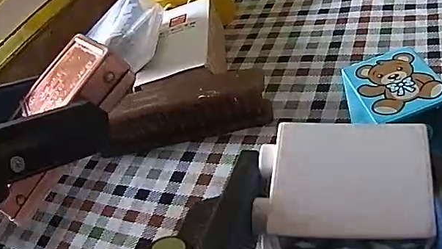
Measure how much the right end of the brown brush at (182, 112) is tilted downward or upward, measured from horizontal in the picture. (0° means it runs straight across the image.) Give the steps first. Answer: Ends: right (267, 90); left (98, 134)
Result: up by 15 degrees
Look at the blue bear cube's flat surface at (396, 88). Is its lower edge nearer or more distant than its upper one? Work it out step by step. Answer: Normal (right, down, forward): (-0.31, -0.72, -0.62)
Result: nearer
